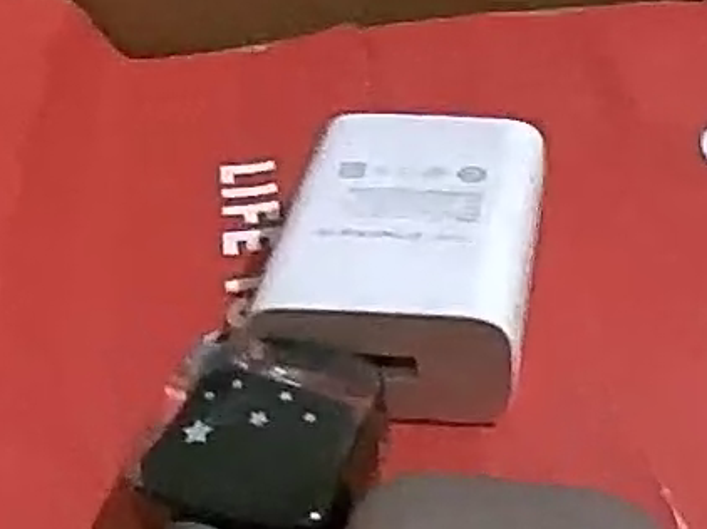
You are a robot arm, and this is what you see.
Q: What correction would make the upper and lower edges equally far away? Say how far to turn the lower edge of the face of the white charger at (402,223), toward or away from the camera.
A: turn it away from the camera by 51 deg
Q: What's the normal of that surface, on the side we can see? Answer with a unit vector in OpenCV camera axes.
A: (-0.10, -0.75, -0.65)
